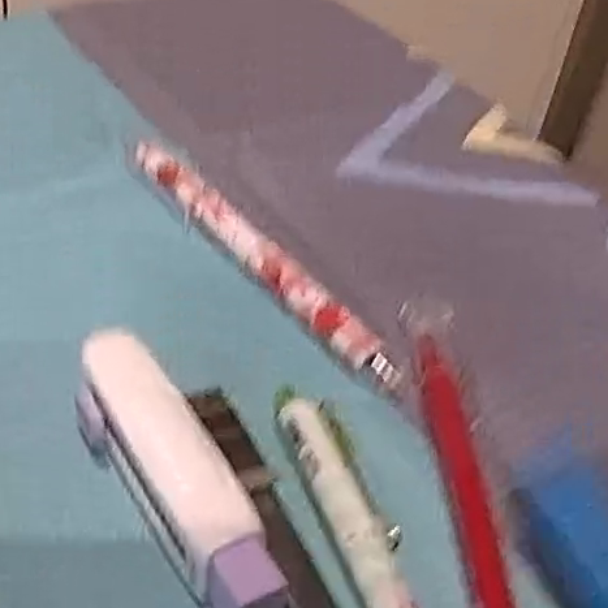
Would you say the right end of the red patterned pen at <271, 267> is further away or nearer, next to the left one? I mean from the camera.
nearer
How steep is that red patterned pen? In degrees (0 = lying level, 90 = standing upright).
2°
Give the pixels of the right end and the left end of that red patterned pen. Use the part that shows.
<403, 393> and <135, 148>
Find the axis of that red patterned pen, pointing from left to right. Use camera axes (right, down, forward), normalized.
(0.62, 0.59, -0.52)
